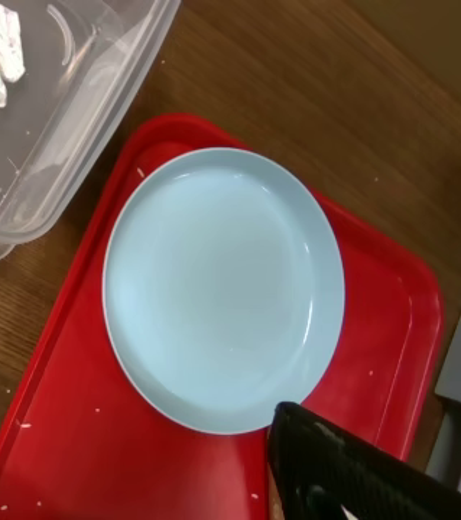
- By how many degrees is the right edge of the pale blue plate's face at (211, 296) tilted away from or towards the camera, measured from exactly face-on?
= away by 35 degrees
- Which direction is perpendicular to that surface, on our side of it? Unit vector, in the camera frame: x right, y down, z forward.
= [0.60, -0.04, -0.80]
